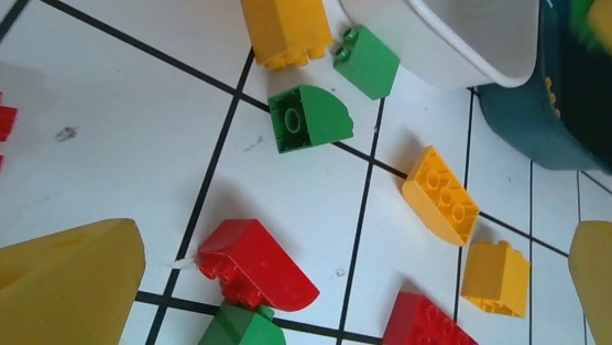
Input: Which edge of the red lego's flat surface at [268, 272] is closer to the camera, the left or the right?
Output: The left edge
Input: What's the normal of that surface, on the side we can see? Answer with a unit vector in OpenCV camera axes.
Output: x=0.56, y=-0.09, z=-0.82
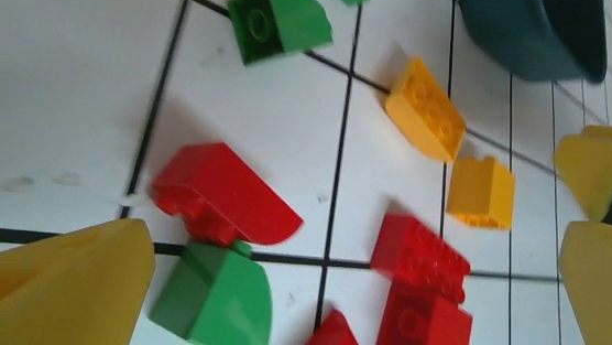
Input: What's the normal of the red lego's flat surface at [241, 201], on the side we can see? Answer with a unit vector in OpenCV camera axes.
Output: x=0.62, y=-0.01, z=-0.79
